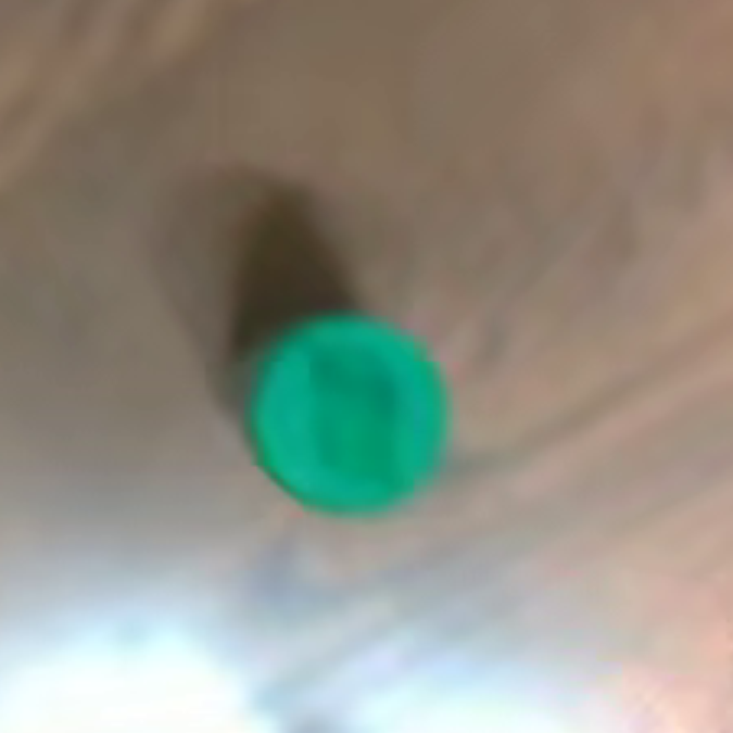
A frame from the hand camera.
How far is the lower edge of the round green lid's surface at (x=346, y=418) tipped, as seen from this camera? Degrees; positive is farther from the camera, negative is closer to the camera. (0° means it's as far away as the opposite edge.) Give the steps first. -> Normal (right, down, forward): [0.19, 0.02, -0.98]
Result: 4
